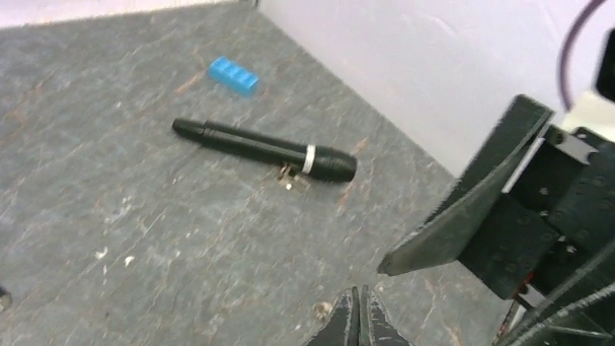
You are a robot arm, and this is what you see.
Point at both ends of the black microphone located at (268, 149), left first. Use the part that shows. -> (172, 124) and (355, 172)
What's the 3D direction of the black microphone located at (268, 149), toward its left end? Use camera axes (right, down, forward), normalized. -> (-0.96, -0.24, -0.12)
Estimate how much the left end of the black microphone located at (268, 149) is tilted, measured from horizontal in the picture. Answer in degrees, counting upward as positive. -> 15
